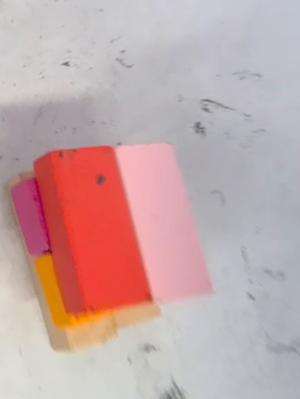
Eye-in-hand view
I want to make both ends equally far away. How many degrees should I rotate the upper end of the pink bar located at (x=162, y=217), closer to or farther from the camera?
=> turn it 6 degrees closer to the camera
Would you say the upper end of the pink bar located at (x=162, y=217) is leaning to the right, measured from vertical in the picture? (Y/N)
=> N
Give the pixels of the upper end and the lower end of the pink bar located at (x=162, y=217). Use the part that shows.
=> (x=142, y=139) and (x=183, y=300)
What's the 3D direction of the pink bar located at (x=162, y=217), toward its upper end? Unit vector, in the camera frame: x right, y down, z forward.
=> (-0.22, -0.96, 0.14)
